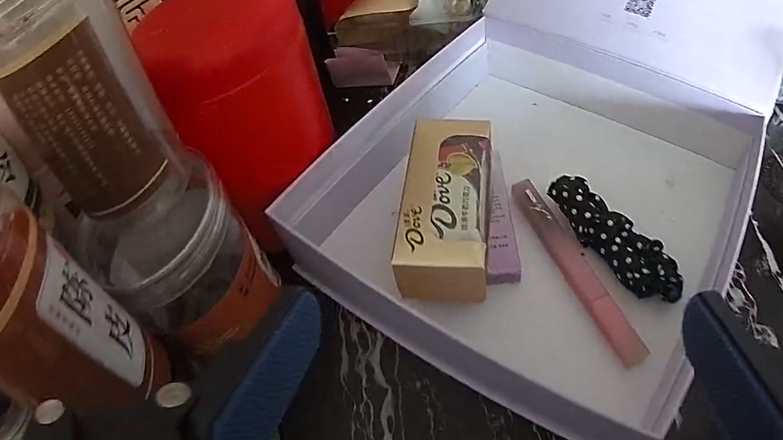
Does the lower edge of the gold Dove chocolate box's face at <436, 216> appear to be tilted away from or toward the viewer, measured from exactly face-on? Toward the viewer
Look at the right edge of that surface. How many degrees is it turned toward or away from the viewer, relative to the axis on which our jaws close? Away from the viewer by 3 degrees
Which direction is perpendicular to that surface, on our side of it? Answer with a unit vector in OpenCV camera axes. (-0.10, -0.56, -0.82)
